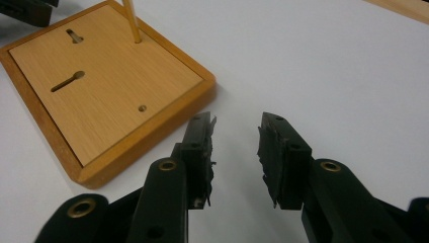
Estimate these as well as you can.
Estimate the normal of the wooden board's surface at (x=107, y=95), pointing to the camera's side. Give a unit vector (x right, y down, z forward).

x=-0.03, y=-0.54, z=-0.84

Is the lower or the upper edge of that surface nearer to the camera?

The lower edge

